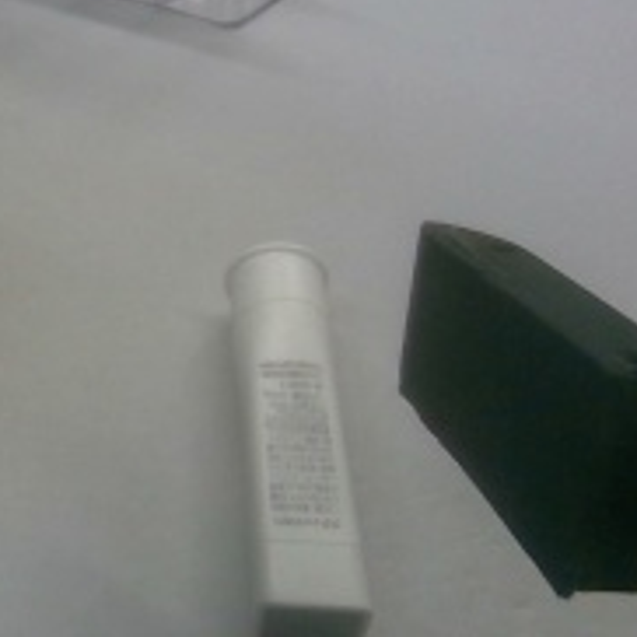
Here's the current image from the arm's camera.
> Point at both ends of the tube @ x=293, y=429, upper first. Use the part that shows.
x=269, y=248 and x=319, y=635
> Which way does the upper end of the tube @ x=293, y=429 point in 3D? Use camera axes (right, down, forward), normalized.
[-0.12, -0.75, 0.64]
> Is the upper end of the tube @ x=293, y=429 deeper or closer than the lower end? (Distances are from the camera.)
deeper
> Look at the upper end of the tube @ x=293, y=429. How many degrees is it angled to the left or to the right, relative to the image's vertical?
to the left by 7°
